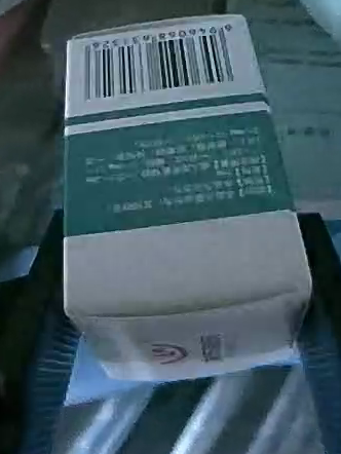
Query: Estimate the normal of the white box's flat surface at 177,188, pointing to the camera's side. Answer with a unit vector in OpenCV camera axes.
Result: [-0.12, -0.46, -0.88]
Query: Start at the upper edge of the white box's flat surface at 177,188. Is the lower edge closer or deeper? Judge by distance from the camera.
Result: closer
